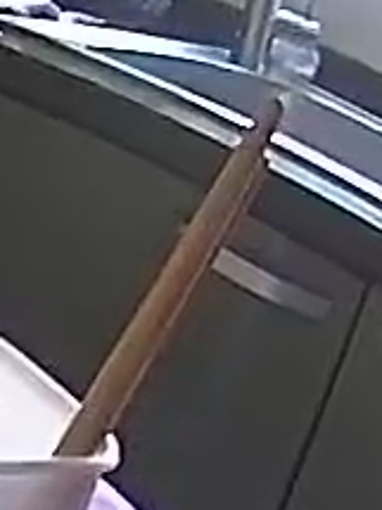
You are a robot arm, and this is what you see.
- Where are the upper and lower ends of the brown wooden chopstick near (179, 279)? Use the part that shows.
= (282, 97) and (71, 462)
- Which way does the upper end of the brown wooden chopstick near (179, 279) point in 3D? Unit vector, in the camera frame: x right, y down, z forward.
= x=0.51, y=-0.84, z=-0.18
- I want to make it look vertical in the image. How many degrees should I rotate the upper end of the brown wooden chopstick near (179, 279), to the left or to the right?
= Turn it left by 30°.
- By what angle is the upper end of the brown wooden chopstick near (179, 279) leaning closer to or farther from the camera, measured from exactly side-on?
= Closer by 12°.
